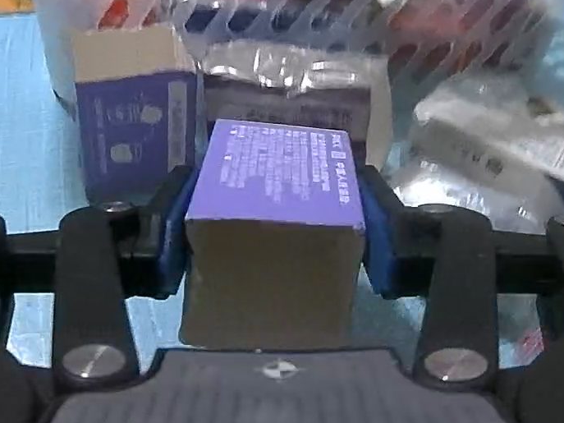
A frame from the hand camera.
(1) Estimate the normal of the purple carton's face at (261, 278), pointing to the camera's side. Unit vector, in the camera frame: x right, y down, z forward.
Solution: (-0.04, 0.49, -0.87)
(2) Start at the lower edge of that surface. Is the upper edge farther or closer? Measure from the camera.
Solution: Closer.
